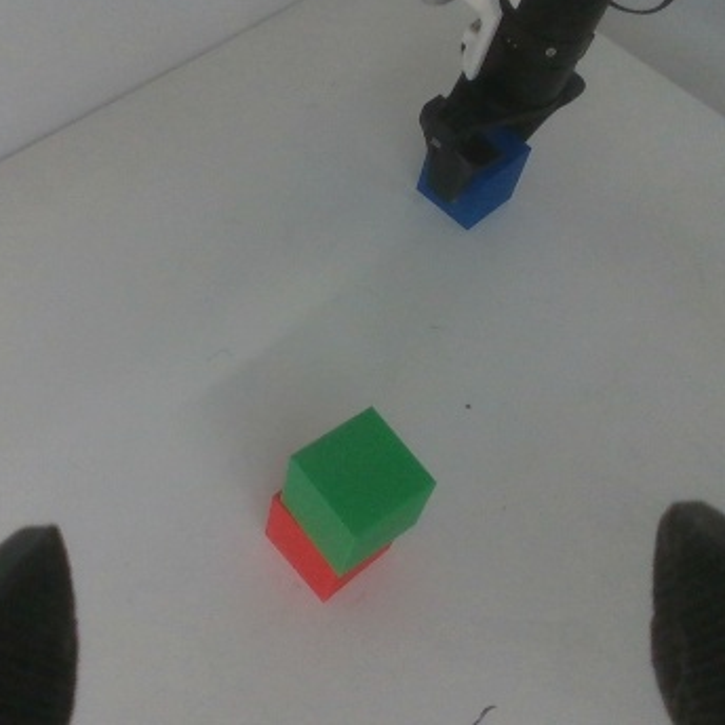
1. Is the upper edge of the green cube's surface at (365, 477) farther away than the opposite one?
yep
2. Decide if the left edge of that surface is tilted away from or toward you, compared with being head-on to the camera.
toward me
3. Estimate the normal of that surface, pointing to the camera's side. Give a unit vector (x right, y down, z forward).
(0.14, -0.47, -0.87)
